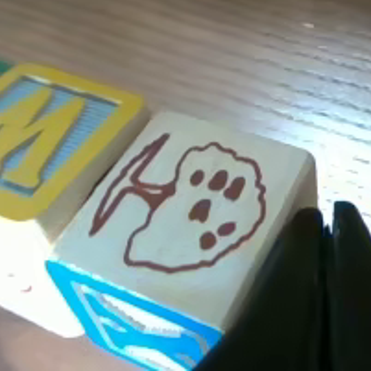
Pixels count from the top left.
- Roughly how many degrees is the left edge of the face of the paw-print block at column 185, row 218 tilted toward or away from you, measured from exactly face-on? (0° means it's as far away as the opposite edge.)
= away by 16°
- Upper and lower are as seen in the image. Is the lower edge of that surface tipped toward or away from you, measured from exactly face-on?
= toward
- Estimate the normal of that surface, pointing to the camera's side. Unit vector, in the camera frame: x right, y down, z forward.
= x=-0.23, y=-0.57, z=-0.79
